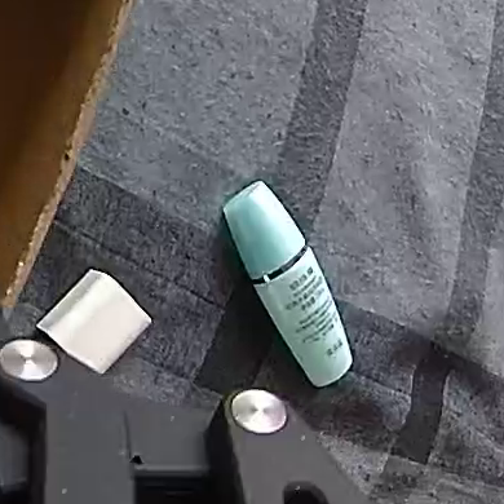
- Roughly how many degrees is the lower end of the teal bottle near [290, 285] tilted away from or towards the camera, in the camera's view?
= Away by 17°
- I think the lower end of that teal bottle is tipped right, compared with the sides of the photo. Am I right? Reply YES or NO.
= YES
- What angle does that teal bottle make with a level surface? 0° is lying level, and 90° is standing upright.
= 4°
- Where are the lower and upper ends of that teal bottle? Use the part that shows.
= [338, 382] and [238, 190]
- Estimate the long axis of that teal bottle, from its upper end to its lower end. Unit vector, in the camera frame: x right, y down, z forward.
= (0.51, 0.83, 0.23)
